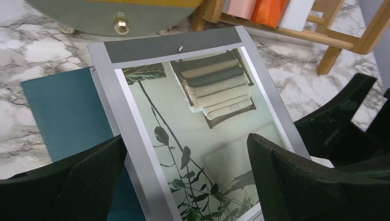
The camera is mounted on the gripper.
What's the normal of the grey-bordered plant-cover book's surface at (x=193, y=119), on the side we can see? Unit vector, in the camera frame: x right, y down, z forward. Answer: [0.40, -0.29, -0.87]
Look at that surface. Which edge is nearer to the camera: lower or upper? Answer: Lower
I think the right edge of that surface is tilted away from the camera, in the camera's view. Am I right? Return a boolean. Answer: True
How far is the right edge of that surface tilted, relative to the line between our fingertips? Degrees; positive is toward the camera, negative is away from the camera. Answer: -23
